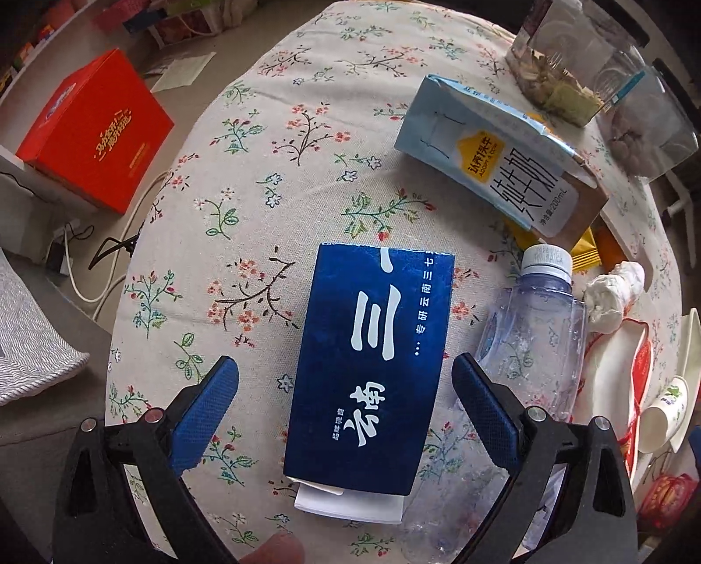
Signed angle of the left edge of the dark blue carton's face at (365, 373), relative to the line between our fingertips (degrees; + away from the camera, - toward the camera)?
5
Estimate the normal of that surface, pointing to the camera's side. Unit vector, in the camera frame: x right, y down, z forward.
(-0.06, -0.19, -0.98)
